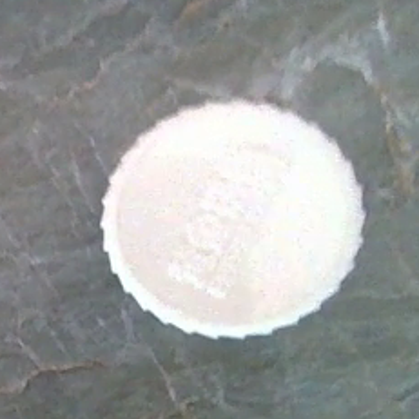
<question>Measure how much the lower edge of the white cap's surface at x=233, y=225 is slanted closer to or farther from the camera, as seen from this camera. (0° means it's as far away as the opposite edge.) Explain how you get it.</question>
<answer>Normal (right, down, forward): [0.08, -0.04, -1.00]
Result: 1 deg closer to the camera</answer>
